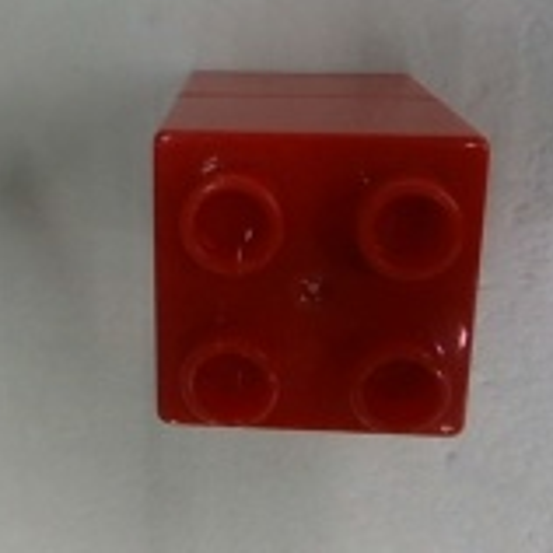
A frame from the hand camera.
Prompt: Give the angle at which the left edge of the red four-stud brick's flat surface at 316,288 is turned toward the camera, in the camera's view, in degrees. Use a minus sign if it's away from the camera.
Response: 5

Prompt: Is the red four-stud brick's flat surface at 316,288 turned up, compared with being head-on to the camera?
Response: Nope.

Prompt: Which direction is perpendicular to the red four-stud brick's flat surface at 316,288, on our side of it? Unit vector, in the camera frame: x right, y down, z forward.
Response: [0.03, 0.34, -0.94]

